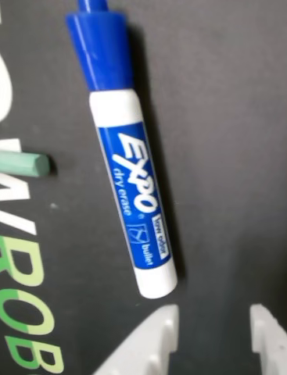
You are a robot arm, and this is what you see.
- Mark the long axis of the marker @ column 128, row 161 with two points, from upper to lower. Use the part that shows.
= column 90, row 0 and column 160, row 297
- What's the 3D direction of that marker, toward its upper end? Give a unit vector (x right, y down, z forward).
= (-0.19, -0.93, -0.32)
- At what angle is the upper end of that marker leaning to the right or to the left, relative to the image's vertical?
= 13 degrees to the left
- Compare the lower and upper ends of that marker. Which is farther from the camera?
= the lower end
